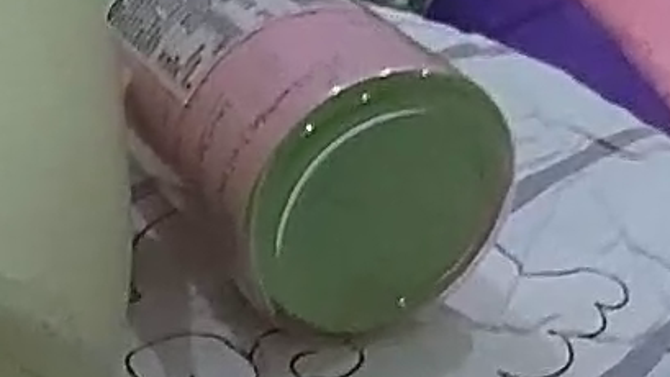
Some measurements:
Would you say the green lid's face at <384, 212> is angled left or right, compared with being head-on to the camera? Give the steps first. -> Normal (right, down, forward): [0.49, 0.49, -0.72]
Result: Right.
